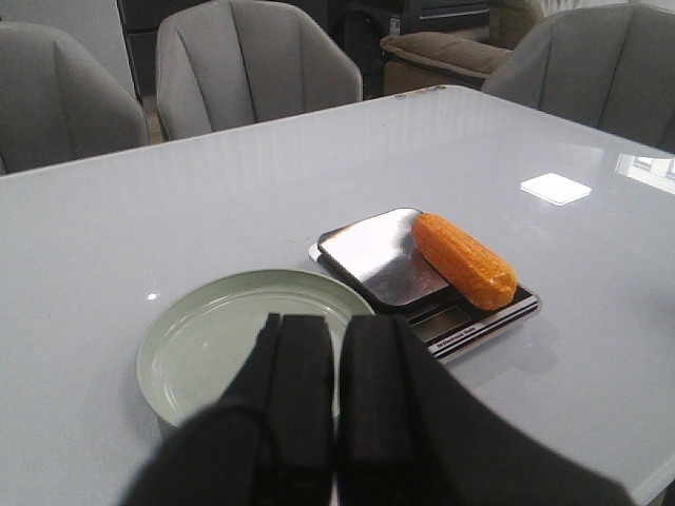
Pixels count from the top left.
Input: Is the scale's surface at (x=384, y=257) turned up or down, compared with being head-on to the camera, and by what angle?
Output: Up by 55 degrees.
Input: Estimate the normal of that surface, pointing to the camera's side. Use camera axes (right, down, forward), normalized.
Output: [0.01, -0.82, -0.57]
